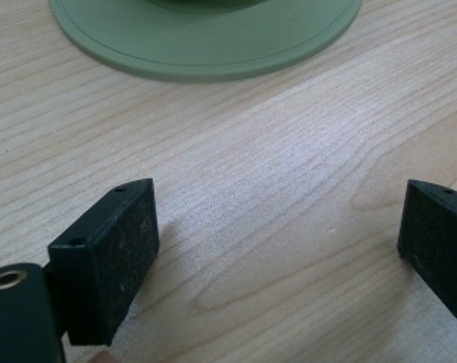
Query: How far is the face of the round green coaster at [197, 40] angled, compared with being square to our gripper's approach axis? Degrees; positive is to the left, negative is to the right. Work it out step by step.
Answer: Normal (right, down, forward): x=-0.04, y=-0.45, z=-0.89
Fingers: x=0.05, y=-0.32, z=0.95
Result: 0
